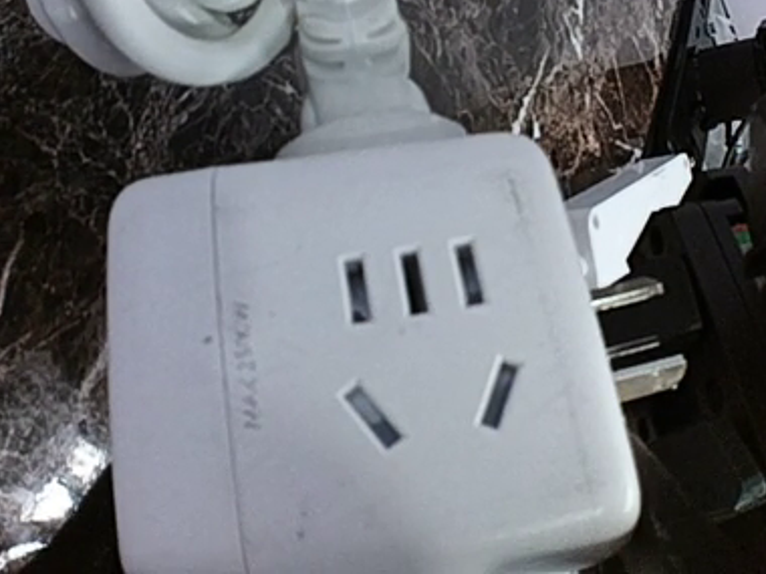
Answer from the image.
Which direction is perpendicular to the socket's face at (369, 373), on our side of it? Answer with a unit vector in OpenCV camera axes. x=0.02, y=-0.32, z=-0.95
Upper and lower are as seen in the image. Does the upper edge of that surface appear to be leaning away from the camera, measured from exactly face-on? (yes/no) yes
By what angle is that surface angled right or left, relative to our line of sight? 0 degrees
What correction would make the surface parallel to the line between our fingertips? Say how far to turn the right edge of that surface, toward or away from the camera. turn it 3 degrees toward the camera
